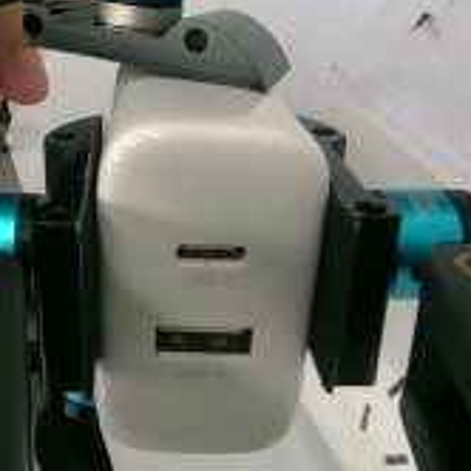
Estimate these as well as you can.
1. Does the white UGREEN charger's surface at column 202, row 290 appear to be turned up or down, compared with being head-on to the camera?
Down
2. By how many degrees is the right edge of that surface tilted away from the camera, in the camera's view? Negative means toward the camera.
7
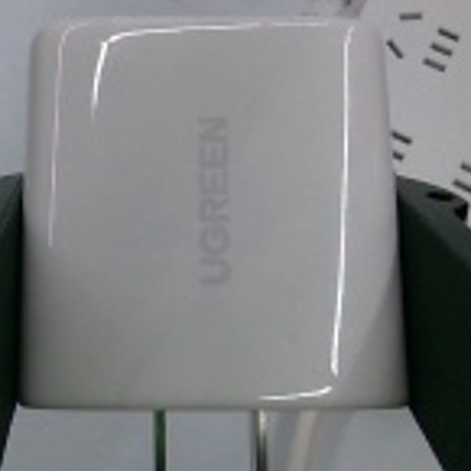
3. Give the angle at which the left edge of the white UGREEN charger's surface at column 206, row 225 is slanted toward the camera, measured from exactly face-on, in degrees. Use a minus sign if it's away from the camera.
4
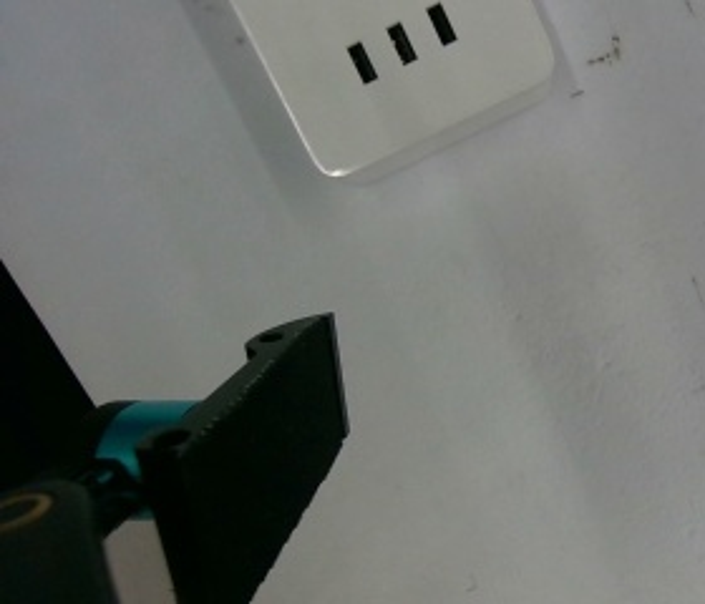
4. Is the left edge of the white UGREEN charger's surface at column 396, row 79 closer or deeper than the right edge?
Deeper
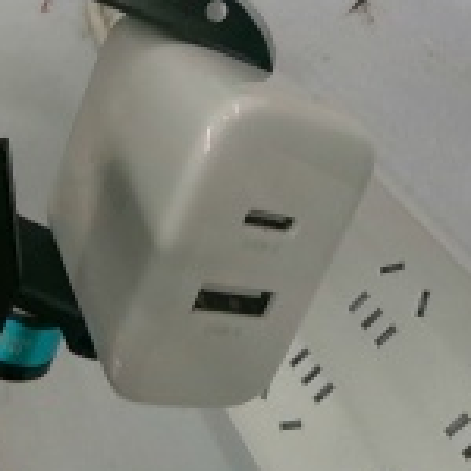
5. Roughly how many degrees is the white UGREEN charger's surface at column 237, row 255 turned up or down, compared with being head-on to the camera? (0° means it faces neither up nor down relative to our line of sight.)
32° down
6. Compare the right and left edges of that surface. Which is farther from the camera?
The right edge
